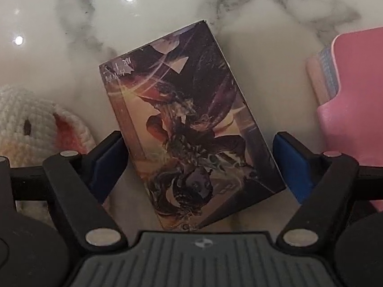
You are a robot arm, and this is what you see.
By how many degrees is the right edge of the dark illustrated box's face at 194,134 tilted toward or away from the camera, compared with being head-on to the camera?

Toward by 3°.

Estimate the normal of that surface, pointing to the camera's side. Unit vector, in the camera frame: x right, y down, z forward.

(-0.07, -0.06, -1.00)

